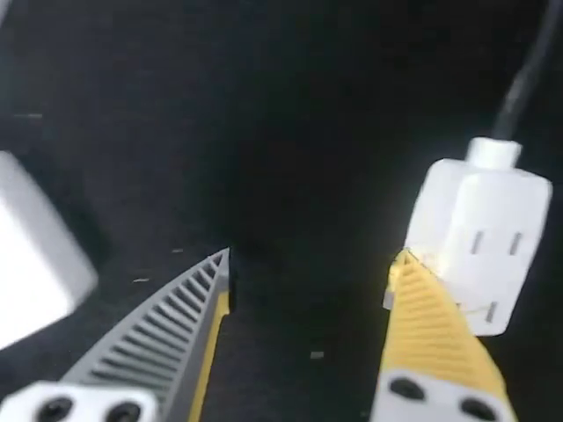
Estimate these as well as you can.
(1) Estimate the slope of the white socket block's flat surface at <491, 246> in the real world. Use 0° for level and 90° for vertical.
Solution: 2 deg
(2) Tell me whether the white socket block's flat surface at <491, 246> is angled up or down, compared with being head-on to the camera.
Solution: Down
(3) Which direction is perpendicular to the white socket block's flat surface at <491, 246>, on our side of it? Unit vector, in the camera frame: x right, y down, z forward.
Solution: [0.02, 0.27, -0.96]
